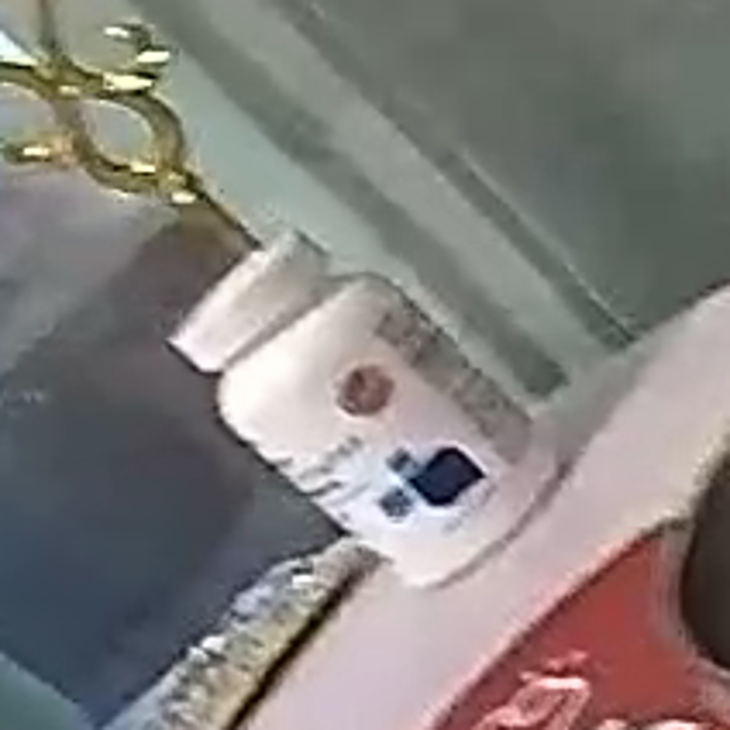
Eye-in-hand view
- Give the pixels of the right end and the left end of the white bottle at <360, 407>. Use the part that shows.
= <499, 543> and <220, 276>
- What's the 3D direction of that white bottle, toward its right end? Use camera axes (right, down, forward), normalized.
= (0.69, 0.72, 0.11)
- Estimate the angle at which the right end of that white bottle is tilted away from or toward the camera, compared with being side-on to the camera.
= 7 degrees away
